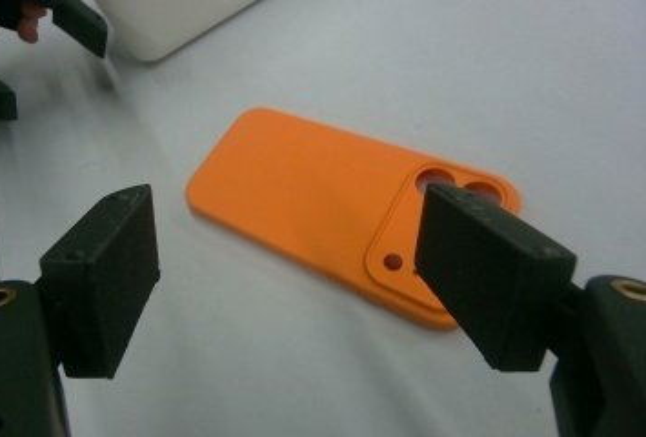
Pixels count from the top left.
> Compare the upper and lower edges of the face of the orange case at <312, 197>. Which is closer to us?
the lower edge
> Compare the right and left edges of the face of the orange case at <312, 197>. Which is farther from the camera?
the left edge
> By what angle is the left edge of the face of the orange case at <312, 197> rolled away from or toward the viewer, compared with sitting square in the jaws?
16° away from the viewer
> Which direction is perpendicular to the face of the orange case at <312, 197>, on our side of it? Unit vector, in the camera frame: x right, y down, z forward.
[-0.13, -0.49, -0.86]
